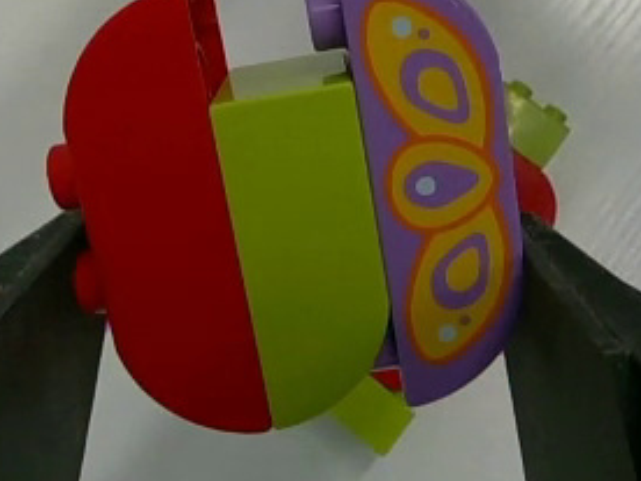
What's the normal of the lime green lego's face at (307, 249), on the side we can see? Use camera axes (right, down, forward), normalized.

[-0.04, 0.35, -0.93]

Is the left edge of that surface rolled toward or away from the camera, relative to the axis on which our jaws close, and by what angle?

1 degree away from the camera.

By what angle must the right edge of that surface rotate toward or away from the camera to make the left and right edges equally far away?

Turn it 3 degrees away from the camera.

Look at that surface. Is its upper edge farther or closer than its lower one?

Closer.

